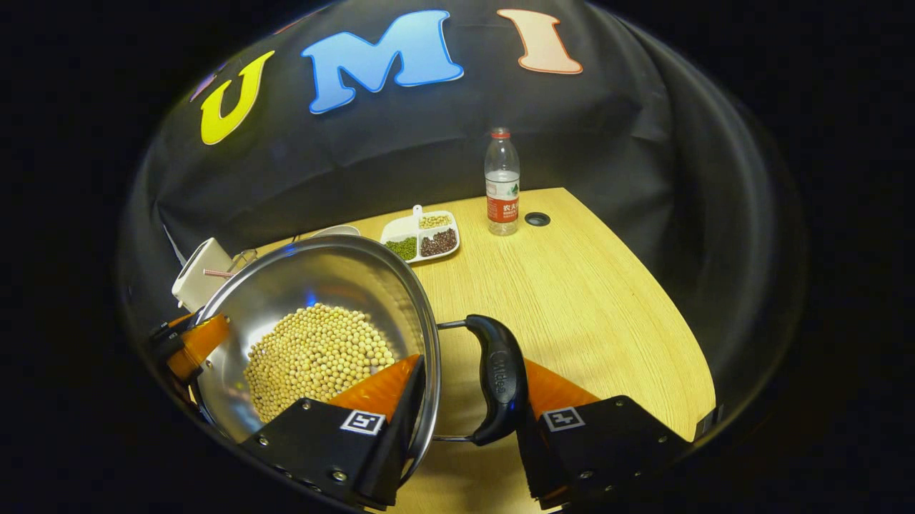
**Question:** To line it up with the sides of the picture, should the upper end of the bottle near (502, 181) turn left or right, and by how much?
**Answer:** turn it right by 1 degree

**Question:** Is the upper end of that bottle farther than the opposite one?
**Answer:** no

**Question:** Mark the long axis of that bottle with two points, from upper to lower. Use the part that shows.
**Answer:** (500, 127) and (502, 235)

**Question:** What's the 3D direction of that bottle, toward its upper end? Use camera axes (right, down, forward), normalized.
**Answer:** x=-0.07, y=-0.85, z=-0.52

